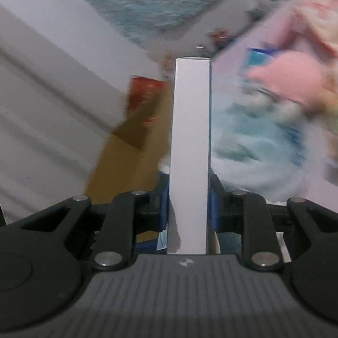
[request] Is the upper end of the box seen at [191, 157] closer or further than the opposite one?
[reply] Further
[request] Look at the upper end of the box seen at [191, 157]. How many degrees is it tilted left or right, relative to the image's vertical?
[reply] Right by 3 degrees
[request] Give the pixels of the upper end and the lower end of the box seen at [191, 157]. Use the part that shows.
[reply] [196, 58] and [186, 255]
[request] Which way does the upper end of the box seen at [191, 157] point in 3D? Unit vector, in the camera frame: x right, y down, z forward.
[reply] (0.06, -0.99, 0.08)
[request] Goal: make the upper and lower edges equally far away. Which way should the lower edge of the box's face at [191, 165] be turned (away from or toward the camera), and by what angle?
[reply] Turn it away from the camera by 5 degrees
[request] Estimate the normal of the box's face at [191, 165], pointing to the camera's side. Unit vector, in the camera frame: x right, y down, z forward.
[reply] (-0.10, -0.08, -0.99)
